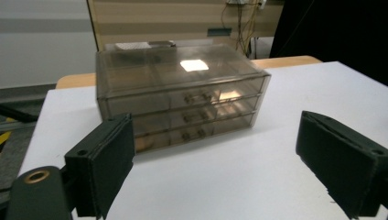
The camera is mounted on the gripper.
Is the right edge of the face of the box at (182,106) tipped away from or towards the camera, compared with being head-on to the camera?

away

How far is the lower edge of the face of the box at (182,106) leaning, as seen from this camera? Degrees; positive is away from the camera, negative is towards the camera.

37

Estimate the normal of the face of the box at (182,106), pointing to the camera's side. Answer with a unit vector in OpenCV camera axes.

(0.39, 0.58, -0.72)

